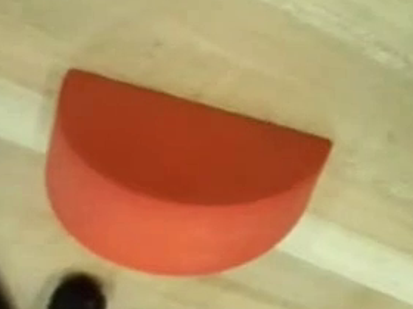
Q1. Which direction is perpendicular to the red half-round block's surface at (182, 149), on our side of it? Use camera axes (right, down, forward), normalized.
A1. [0.16, -0.59, -0.79]

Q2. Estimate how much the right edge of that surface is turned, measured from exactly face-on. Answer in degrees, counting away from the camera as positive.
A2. 11

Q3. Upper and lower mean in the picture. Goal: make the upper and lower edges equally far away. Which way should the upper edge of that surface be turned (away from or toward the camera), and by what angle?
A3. Turn it 37 degrees toward the camera

